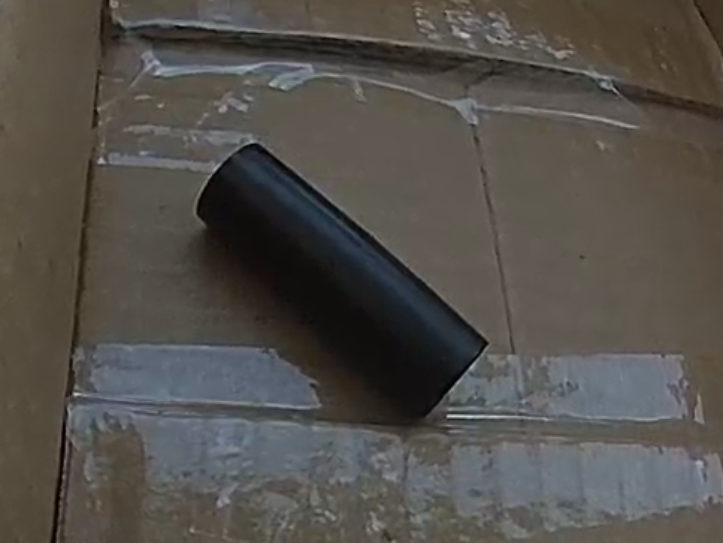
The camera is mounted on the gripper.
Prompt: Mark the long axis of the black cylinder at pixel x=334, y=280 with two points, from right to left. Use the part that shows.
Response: x=454, y=390 and x=210, y=173

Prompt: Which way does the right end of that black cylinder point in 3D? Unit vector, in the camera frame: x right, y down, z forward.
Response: [0.74, 0.64, -0.19]

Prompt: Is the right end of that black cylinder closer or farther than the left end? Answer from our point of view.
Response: Closer.

